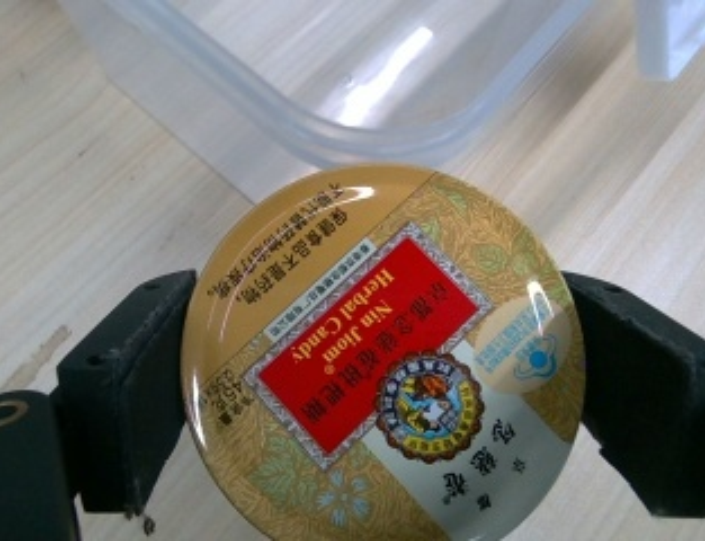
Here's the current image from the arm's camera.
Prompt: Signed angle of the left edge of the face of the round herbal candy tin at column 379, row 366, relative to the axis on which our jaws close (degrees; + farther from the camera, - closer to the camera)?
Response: -2

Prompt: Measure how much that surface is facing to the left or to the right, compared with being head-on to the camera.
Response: 7° right

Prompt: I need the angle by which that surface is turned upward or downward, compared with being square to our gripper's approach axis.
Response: 26° up

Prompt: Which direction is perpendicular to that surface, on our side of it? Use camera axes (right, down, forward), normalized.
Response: [0.07, -0.16, -0.99]

